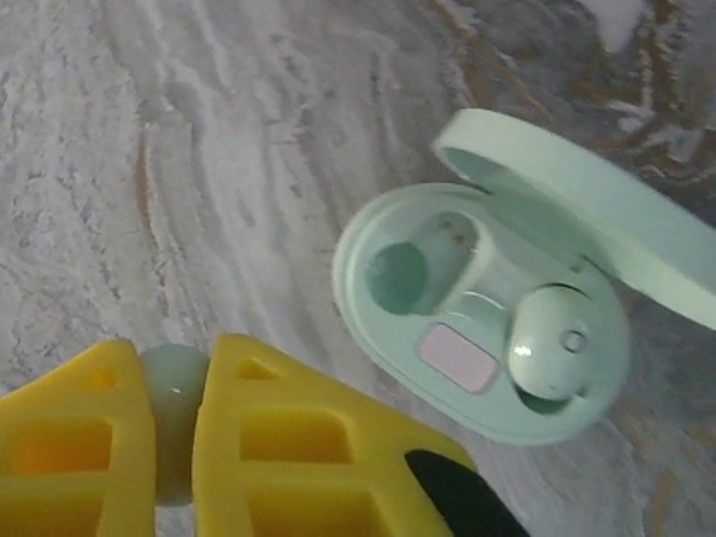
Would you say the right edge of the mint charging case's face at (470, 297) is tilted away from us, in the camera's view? Yep.
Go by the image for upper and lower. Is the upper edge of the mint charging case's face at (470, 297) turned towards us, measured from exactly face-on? Yep.
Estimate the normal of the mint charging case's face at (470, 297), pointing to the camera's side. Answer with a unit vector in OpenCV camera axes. [0.23, 0.13, -0.97]
